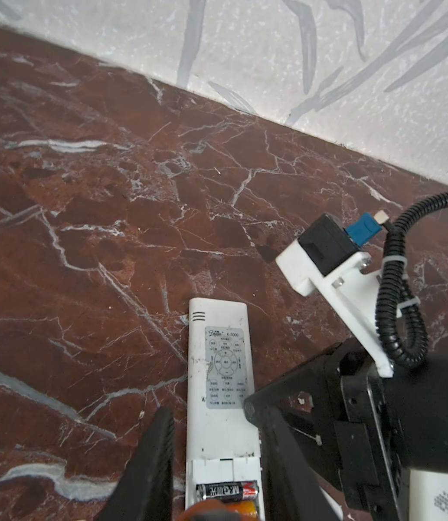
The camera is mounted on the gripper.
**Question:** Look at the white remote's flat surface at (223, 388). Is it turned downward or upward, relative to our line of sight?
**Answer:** Up.

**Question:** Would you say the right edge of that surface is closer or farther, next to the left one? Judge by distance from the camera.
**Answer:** Farther.

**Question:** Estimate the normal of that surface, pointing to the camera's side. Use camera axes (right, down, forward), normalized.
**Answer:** (0.34, -0.52, -0.78)

